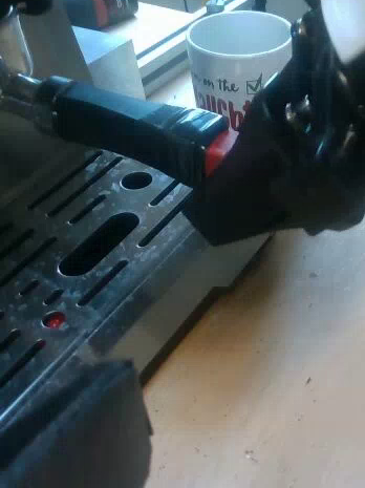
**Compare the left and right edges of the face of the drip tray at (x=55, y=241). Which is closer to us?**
Right.

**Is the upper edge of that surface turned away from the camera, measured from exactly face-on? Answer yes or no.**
Yes.

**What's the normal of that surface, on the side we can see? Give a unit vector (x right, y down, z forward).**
[-0.15, -0.74, -0.66]

